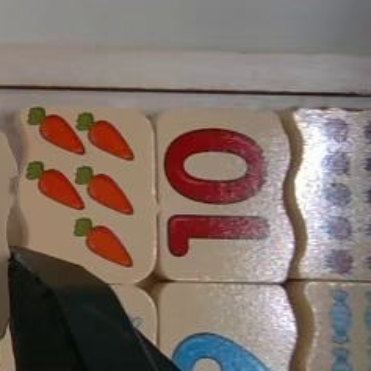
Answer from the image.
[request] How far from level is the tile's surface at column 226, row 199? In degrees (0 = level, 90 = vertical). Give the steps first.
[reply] Normal (right, down, forward): x=0.46, y=-0.15, z=-0.88
Up: x=0.45, y=-0.17, z=-0.88
Result: 2°
